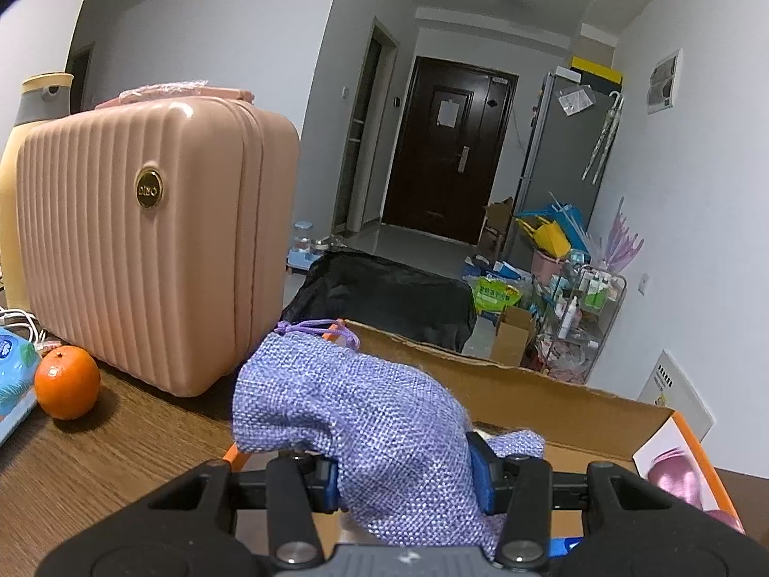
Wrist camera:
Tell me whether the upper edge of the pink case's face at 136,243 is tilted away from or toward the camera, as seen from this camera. toward
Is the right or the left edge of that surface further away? left
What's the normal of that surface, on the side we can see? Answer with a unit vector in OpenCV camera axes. (-0.23, 0.31, -0.92)
